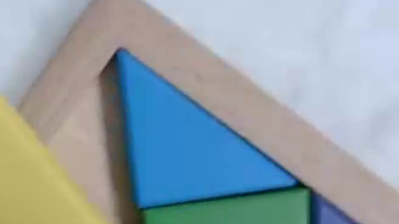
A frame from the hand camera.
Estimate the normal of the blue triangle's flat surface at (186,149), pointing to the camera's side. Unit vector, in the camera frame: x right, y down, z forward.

[0.22, 0.03, -0.97]

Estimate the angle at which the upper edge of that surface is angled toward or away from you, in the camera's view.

5 deg toward

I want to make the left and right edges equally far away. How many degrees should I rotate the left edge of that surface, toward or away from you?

turn it 12 deg away from me

